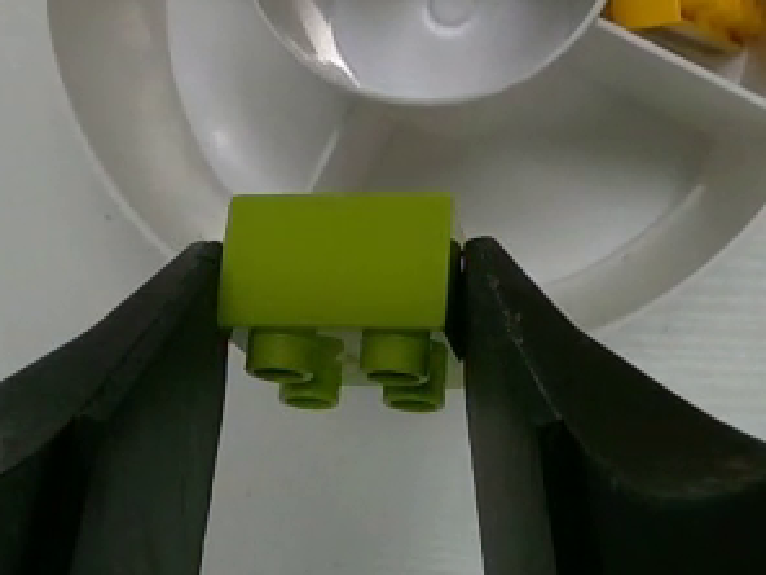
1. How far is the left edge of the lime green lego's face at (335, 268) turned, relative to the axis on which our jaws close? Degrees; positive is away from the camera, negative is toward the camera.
5
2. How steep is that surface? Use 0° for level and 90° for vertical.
22°
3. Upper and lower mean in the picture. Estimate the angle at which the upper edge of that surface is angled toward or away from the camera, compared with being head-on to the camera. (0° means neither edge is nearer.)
away from the camera by 17°
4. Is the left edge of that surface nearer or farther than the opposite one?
farther
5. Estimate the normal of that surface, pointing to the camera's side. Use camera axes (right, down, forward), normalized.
x=-0.10, y=-0.28, z=-0.96
